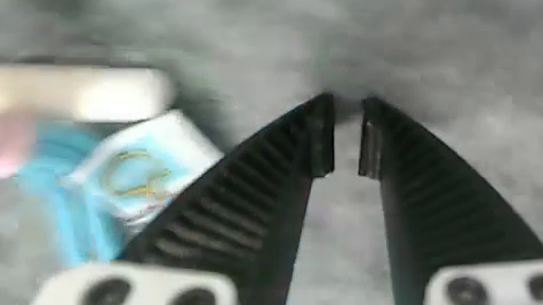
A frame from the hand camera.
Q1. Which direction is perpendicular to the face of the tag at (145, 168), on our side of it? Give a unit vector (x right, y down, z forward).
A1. x=-0.11, y=0.65, z=-0.75

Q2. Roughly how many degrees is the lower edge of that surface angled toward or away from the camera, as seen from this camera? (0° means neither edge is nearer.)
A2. Away by 43°

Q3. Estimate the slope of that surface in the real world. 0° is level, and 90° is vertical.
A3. 4°

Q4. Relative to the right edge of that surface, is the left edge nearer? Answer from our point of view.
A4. No

